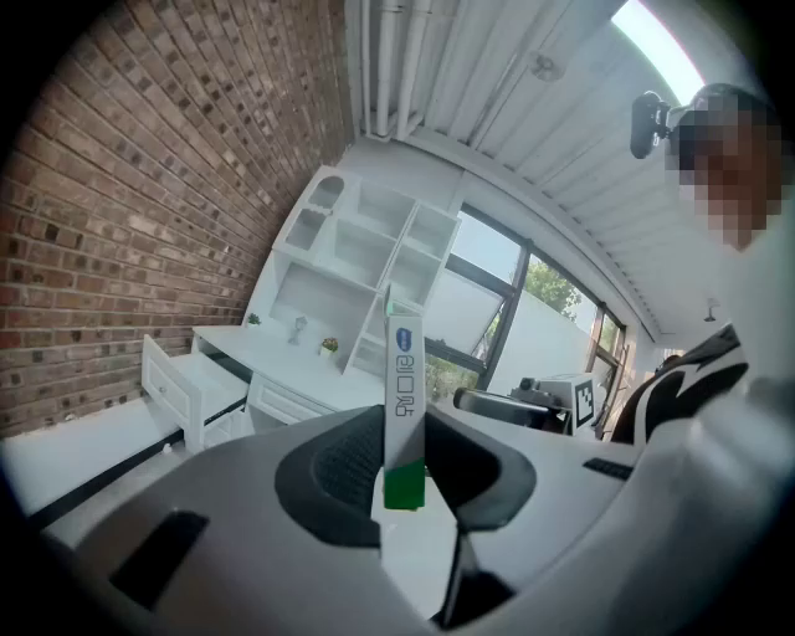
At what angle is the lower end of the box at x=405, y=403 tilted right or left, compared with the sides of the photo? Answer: 1 deg left
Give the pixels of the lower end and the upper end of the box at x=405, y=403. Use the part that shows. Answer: x=403, y=511 and x=405, y=307
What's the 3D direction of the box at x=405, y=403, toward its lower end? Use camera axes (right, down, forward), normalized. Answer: x=-0.02, y=0.94, z=-0.33
